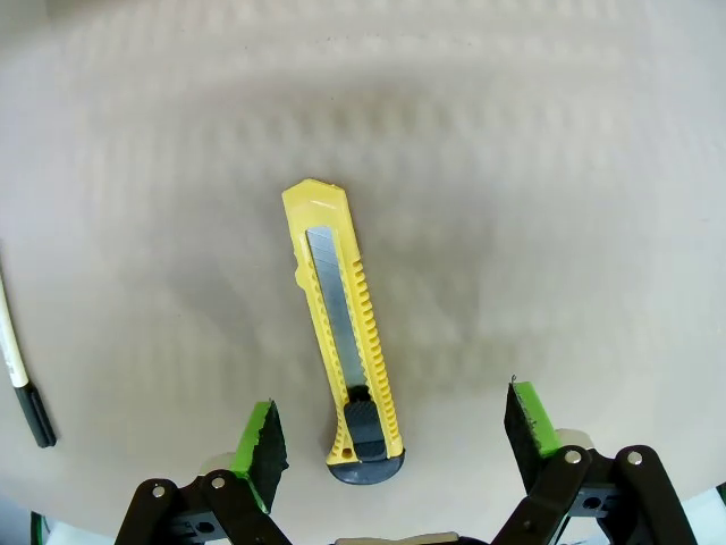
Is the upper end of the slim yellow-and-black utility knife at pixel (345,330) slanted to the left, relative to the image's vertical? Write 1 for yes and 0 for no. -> 1
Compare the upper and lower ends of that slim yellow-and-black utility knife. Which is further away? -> the lower end
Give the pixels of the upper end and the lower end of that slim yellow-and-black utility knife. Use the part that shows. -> (316,177) and (377,482)
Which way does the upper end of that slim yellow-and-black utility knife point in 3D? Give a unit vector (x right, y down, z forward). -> x=-0.16, y=-0.95, z=-0.27
